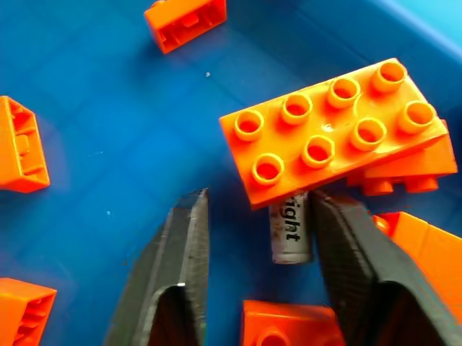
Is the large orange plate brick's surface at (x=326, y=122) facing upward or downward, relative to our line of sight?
up

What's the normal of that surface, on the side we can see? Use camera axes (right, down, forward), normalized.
(-0.05, -0.21, -0.98)

